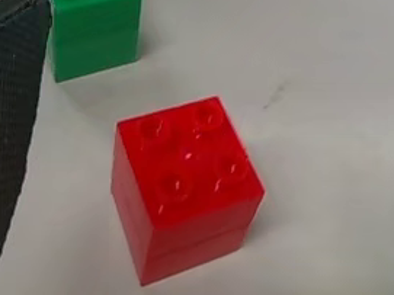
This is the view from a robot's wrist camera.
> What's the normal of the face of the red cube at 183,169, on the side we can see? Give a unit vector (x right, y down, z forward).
[0.14, -0.44, -0.89]
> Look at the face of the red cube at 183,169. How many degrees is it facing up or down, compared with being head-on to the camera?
24° up
